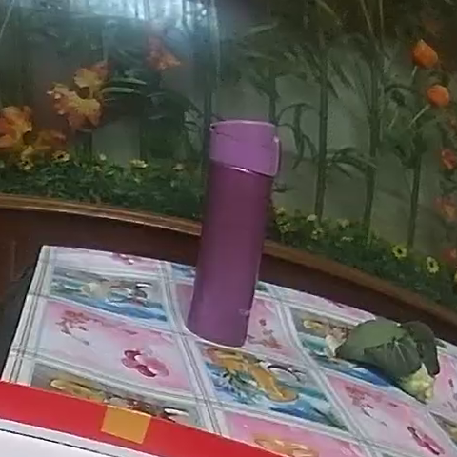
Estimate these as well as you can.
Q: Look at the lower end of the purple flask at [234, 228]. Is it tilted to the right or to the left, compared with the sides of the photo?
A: to the left
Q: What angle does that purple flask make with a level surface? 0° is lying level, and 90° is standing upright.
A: 87 degrees
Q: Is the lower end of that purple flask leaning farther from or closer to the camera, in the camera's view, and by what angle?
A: 7 degrees farther from the camera
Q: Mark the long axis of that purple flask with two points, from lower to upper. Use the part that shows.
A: [212, 341] and [246, 115]
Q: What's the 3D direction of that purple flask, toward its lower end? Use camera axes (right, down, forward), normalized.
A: [-0.22, 0.97, 0.12]
